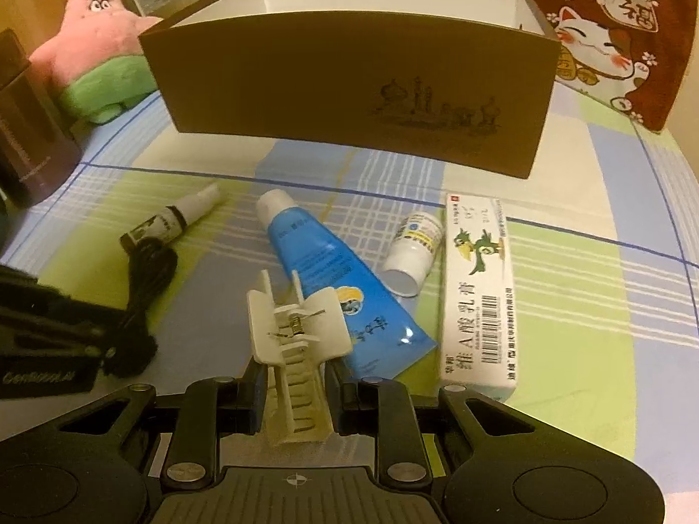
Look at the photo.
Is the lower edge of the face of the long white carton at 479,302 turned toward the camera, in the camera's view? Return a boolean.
True
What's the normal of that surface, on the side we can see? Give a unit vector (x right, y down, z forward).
(-0.05, -0.63, -0.77)
